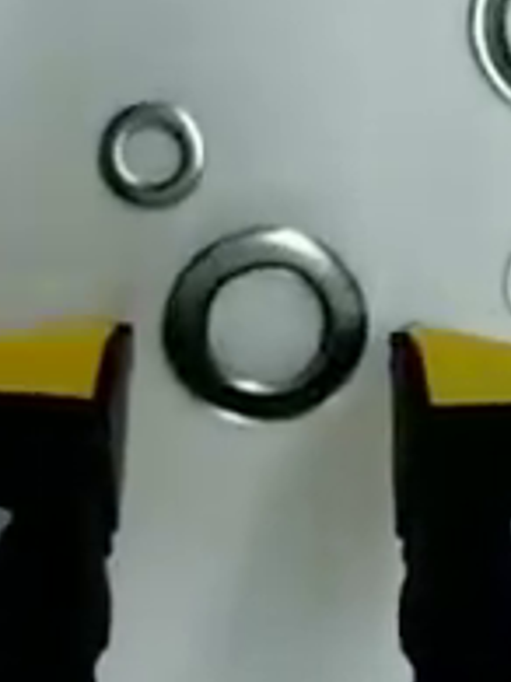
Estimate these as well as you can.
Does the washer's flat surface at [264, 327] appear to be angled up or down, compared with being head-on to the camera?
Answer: down
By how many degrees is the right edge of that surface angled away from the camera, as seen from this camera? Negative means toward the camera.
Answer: 4
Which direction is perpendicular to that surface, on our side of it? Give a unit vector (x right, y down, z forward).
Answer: [0.06, 0.16, -0.99]
